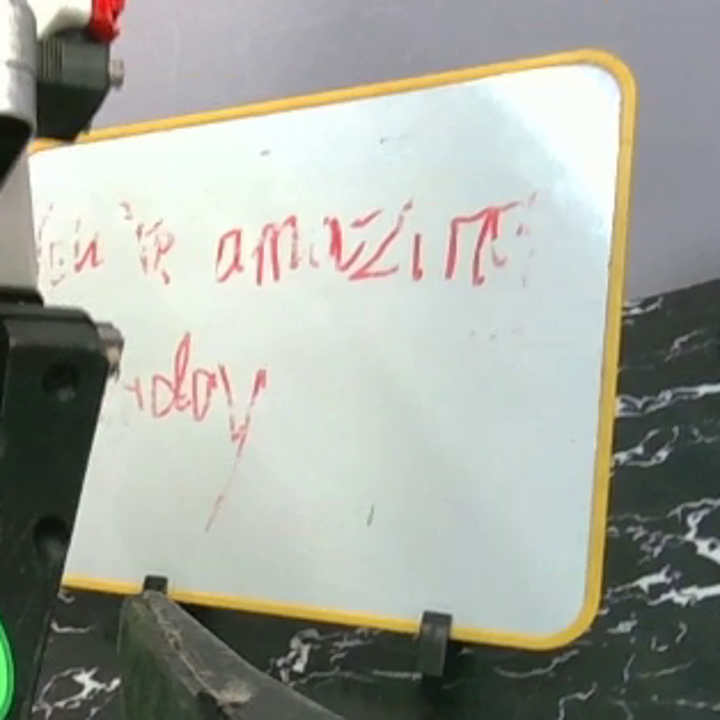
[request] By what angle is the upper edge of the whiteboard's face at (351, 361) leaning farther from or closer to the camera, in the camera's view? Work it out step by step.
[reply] Normal (right, down, forward): [-0.28, -0.15, -0.95]
Result: 9° farther
